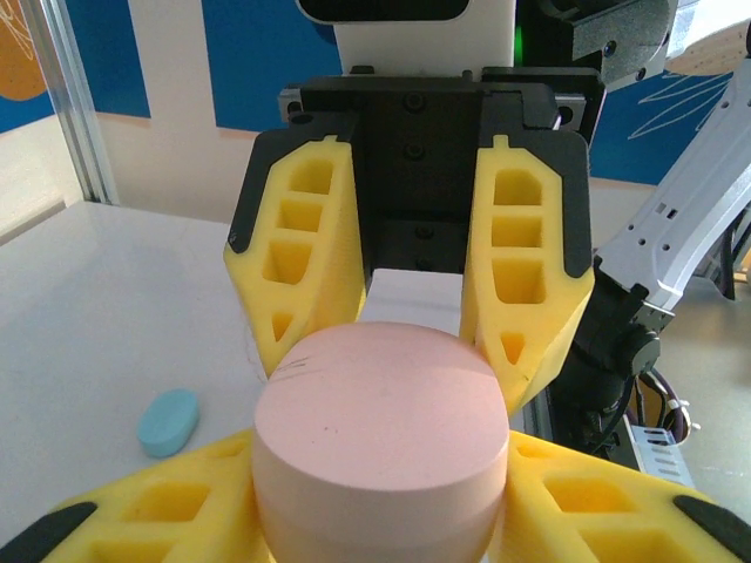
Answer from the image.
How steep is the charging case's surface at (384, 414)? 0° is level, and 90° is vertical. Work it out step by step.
Normal (right, down, forward): (0.04, -0.92, -0.39)
Up: (0.07, -0.82, -0.57)
Result: 12 degrees

